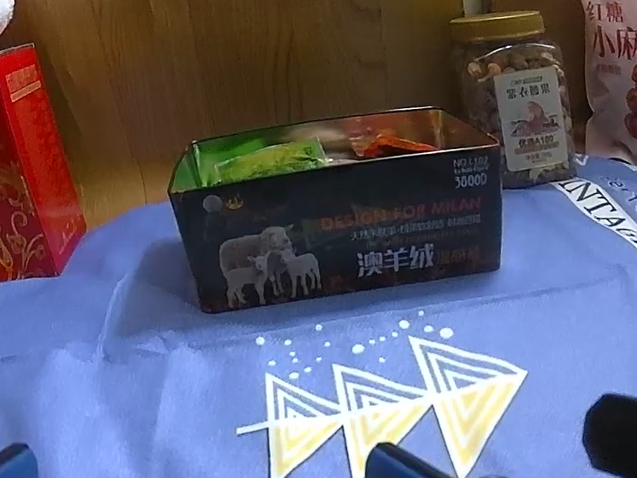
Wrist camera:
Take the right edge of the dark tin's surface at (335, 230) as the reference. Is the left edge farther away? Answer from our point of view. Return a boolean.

false

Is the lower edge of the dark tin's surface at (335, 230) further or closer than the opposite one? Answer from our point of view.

further

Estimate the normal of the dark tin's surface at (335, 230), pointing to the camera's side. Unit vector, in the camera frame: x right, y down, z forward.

(0.12, 0.41, -0.90)

